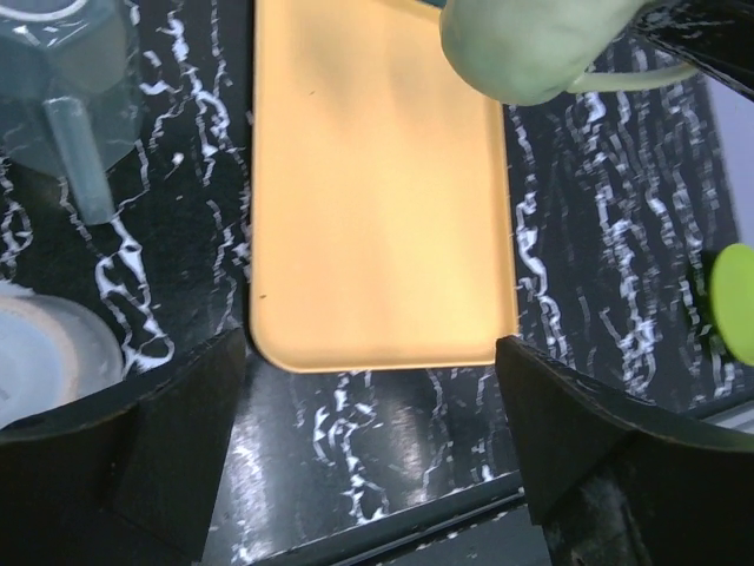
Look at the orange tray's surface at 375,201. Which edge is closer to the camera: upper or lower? the lower edge
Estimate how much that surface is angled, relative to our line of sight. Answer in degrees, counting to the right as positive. 28
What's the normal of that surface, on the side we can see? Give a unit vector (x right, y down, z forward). x=0.46, y=-0.15, z=-0.88
